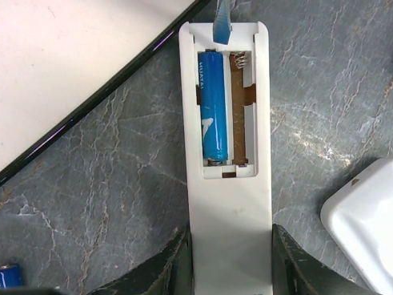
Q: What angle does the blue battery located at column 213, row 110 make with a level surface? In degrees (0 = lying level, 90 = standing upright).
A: 2 deg
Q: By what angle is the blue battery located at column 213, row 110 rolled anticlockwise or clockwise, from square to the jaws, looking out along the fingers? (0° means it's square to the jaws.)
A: 5 deg anticlockwise
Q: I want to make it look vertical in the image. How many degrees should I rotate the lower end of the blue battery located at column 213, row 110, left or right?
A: turn it 4 deg left
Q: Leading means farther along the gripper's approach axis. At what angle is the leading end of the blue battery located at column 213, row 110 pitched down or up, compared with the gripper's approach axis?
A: 48 deg up
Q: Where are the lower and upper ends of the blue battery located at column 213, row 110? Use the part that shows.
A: column 217, row 163 and column 209, row 51
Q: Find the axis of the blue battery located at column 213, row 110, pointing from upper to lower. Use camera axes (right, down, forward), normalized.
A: [0.07, 1.00, -0.02]
